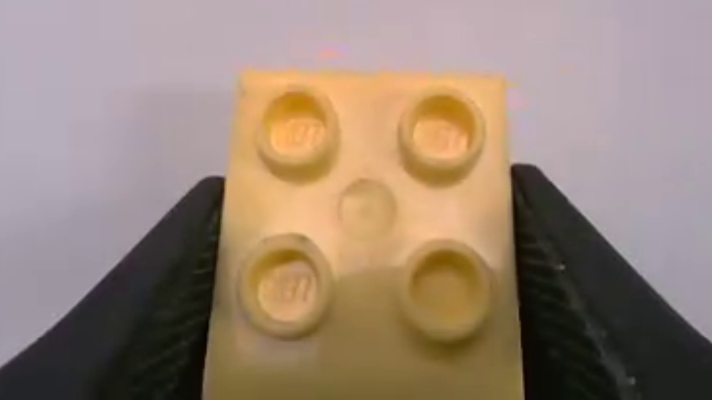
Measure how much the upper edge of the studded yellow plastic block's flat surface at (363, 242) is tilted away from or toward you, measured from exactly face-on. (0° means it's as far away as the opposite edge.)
away by 9 degrees
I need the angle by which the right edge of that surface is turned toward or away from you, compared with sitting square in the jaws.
toward by 2 degrees
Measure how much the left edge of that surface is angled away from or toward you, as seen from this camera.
away by 2 degrees
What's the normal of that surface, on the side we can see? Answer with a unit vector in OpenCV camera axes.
(-0.05, -0.21, -0.98)
